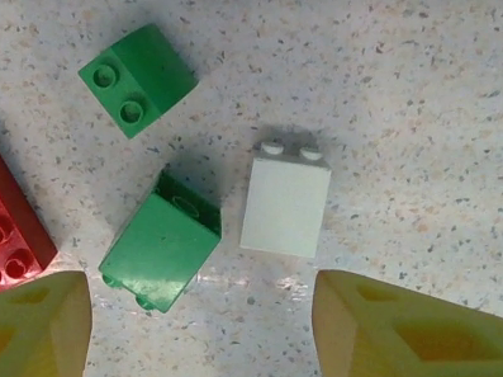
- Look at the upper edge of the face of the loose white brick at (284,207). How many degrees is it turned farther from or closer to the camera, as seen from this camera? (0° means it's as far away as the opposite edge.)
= 20 deg closer.
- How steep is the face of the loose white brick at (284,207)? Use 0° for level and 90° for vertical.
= 1 deg.
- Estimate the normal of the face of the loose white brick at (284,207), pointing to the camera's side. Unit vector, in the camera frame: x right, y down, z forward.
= x=0.06, y=0.30, z=-0.95
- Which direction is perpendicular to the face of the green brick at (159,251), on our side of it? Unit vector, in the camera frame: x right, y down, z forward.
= x=0.09, y=0.30, z=-0.95
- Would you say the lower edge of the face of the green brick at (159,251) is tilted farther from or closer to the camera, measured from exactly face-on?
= Farther.
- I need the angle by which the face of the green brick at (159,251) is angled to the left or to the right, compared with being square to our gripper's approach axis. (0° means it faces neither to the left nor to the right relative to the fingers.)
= 1 deg left.
